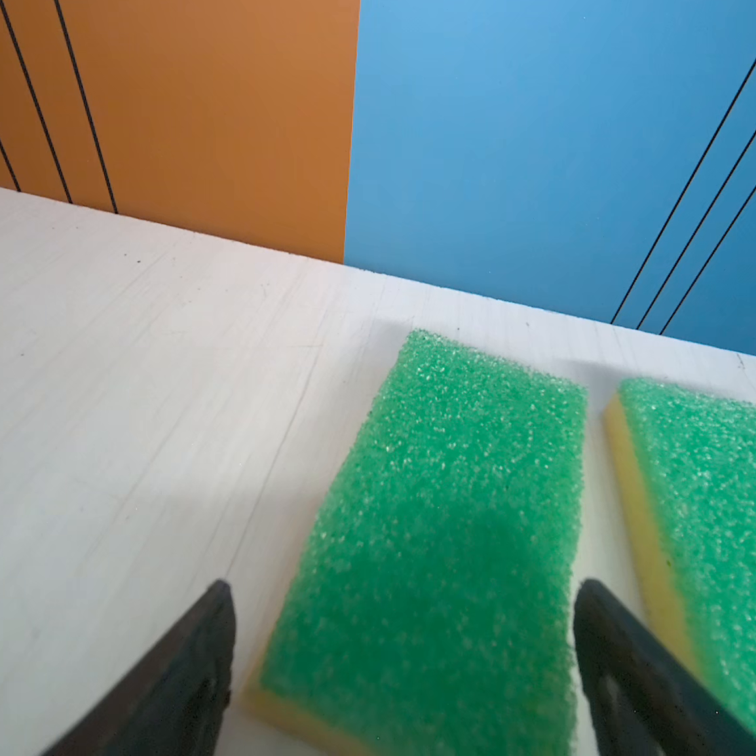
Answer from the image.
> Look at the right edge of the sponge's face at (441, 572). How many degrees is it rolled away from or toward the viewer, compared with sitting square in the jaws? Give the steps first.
Normal (right, down, forward): (0.08, -0.70, -0.71)
Line between the fingertips: (1.00, 0.00, -0.05)
Result: Away from the viewer by 7°
